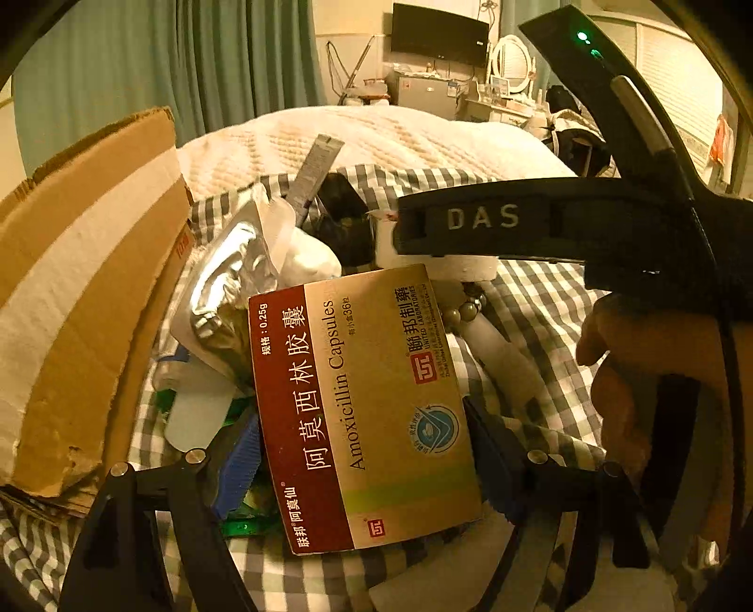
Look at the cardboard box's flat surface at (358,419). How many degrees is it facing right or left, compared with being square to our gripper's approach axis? 1° left.
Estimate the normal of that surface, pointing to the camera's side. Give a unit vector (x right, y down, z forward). x=0.03, y=-0.35, z=-0.94
